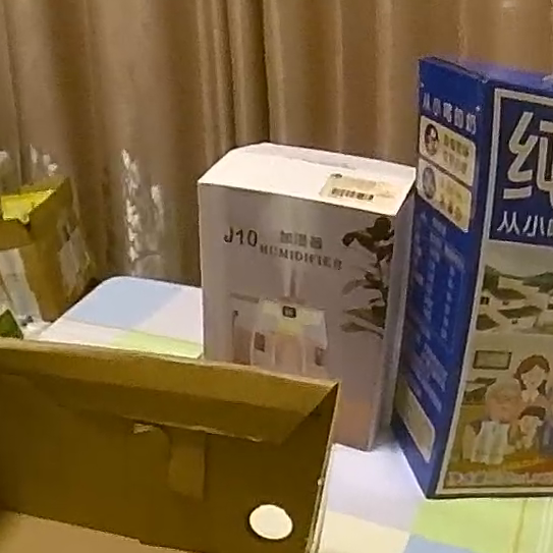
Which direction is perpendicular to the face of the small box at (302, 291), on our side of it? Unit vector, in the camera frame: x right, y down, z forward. x=-0.34, y=0.35, z=-0.87
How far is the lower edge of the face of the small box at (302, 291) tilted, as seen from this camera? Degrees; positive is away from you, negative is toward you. 22
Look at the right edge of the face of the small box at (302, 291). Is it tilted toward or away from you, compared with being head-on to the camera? Toward me
